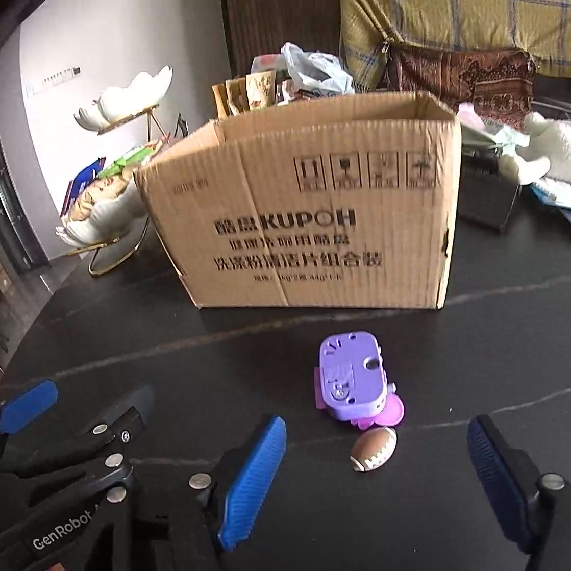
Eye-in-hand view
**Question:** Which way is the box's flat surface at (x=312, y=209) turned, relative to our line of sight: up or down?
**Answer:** down

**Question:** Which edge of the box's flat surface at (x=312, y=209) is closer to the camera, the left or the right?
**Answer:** the right edge

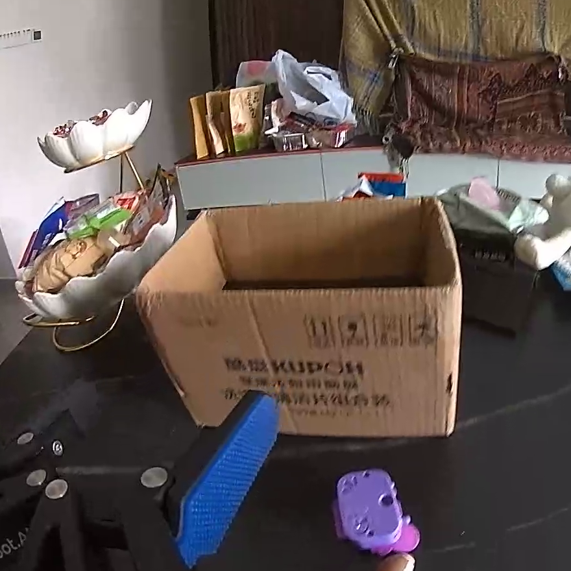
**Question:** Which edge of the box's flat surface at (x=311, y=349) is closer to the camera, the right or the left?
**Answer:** the right edge

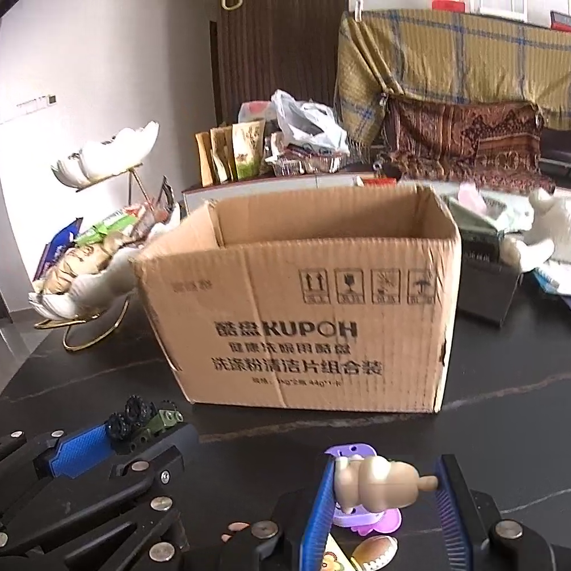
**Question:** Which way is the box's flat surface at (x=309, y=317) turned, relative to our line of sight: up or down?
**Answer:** down

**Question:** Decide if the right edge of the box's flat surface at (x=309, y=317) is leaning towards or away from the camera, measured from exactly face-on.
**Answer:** towards the camera

